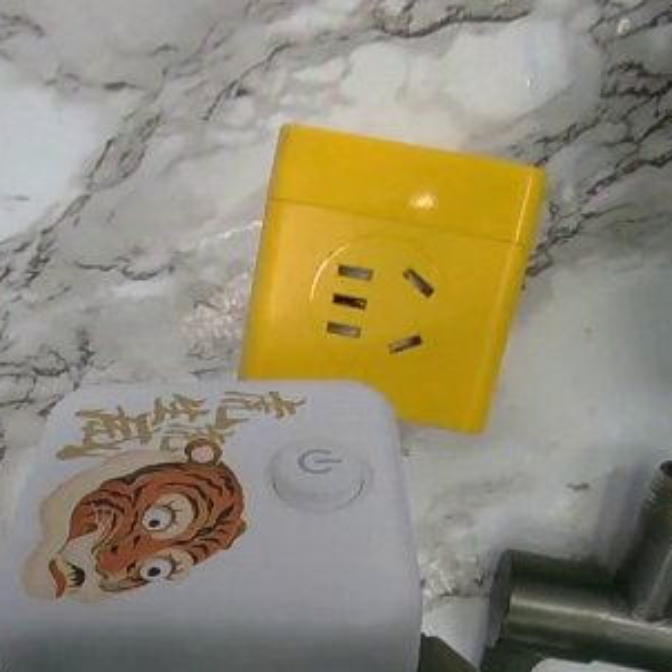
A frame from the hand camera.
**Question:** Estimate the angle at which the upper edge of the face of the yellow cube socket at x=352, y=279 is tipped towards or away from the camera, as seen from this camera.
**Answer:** Towards the camera by 2°.

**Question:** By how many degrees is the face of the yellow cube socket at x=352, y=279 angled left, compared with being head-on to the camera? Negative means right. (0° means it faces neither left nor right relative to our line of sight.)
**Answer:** 3

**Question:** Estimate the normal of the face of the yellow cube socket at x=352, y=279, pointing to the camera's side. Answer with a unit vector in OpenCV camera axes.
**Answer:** x=-0.07, y=0.09, z=-0.99

